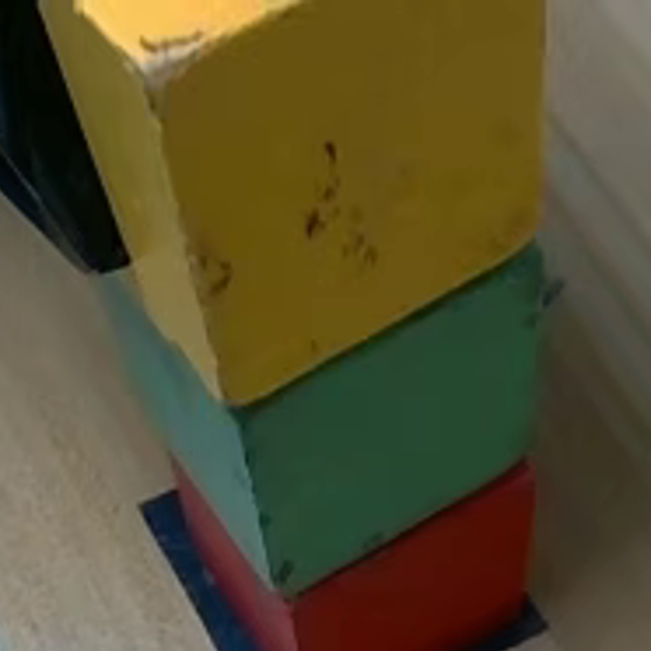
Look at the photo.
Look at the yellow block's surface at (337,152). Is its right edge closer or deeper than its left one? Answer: Deeper.
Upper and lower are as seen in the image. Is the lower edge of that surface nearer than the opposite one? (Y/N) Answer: N
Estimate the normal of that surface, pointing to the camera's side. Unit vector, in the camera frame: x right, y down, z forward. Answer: [0.50, 0.55, -0.67]
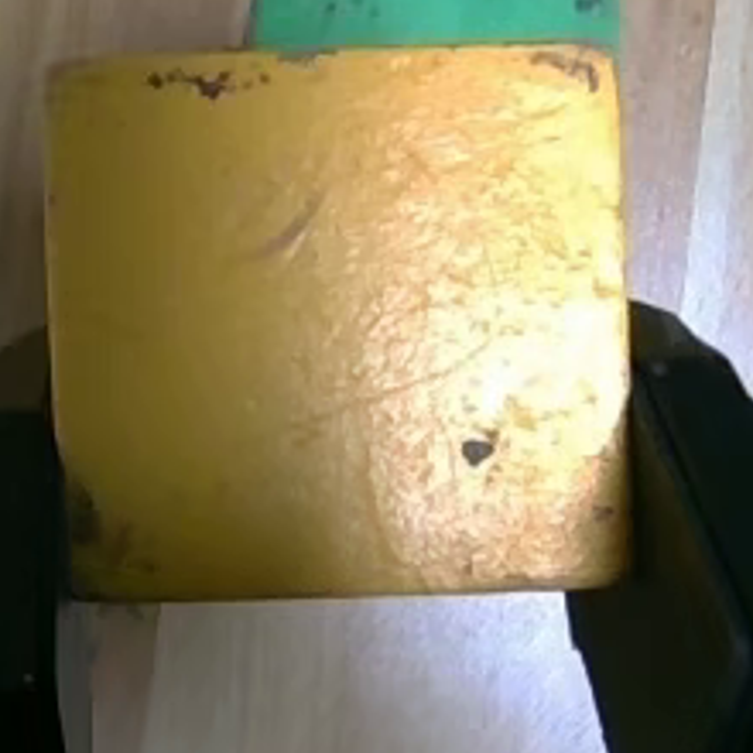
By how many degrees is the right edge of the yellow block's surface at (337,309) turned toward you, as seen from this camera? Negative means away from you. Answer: -5
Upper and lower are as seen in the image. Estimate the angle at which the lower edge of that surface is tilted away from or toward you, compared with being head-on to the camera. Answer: 0 deg.
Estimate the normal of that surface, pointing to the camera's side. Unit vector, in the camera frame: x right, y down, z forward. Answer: [0.11, 0.05, -0.99]
